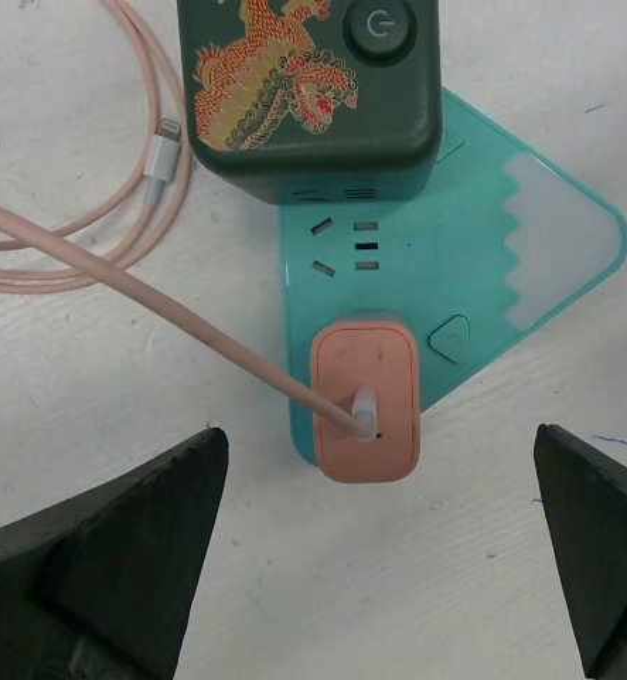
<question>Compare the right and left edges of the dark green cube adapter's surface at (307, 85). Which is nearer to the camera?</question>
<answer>The right edge</answer>
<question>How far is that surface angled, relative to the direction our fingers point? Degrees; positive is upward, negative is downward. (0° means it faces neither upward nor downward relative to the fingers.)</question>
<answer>39</answer>
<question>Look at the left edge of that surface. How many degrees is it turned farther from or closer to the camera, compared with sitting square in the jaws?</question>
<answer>Closer to the camera by 1 deg</answer>
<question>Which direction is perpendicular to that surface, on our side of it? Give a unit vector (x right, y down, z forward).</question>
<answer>x=-0.14, y=0.16, z=-0.98</answer>
